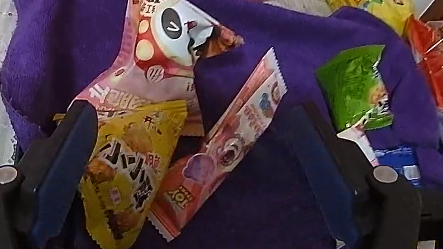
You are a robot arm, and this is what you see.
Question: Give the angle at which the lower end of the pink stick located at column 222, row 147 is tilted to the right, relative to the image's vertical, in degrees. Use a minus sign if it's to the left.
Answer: -38

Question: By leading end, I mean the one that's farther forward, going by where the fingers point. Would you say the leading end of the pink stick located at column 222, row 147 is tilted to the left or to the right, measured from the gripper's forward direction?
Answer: right

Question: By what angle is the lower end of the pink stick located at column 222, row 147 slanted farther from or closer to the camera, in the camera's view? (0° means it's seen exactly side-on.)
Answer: closer by 23°

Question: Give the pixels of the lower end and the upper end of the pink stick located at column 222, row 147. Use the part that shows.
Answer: column 152, row 230 and column 287, row 59

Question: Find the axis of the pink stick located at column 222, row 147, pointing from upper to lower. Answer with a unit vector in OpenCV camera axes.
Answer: [-0.57, 0.72, -0.39]

